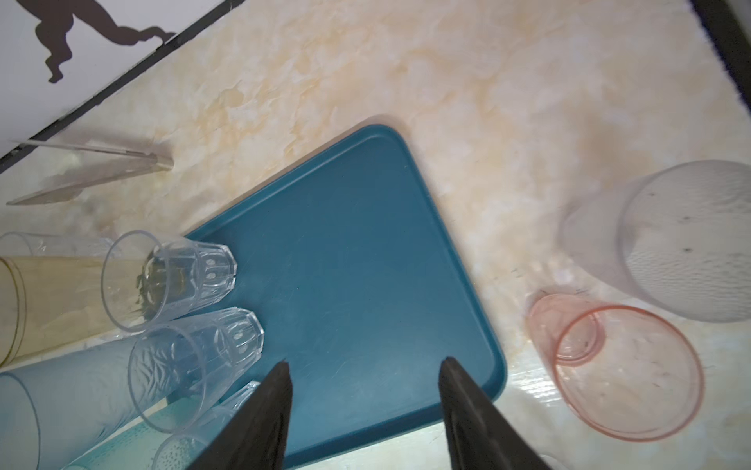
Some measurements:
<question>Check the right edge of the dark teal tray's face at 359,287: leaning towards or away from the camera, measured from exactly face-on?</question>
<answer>towards</answer>
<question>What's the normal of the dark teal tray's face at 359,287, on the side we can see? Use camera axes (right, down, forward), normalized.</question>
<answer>x=-0.21, y=0.00, z=-0.98</answer>
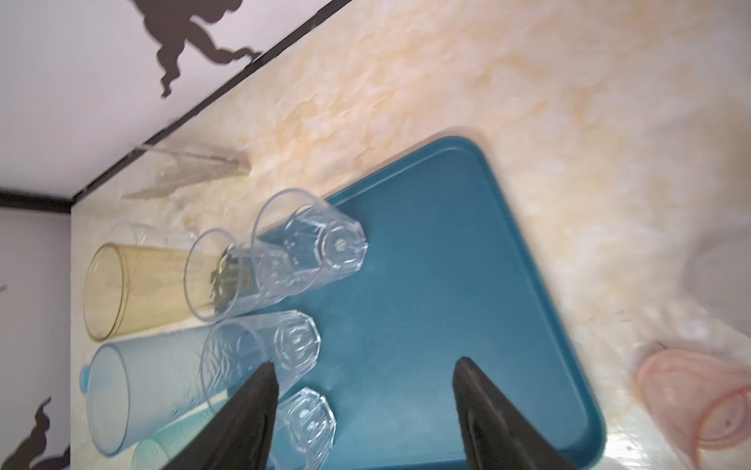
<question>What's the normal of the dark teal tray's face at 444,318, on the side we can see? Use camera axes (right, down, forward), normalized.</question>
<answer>x=-0.37, y=-0.07, z=-0.93</answer>
